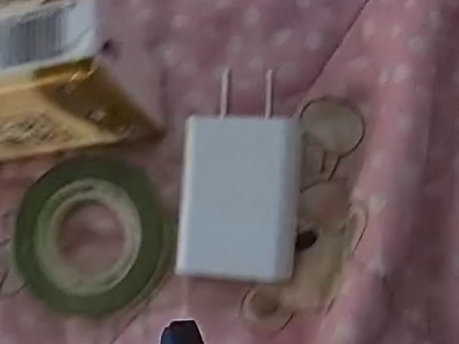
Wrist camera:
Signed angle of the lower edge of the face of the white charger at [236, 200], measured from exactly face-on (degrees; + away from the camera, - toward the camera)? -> -3
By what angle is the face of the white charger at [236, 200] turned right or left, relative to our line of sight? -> 11° left
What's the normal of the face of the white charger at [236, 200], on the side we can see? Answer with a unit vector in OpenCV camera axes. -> [-0.20, -0.09, -0.98]
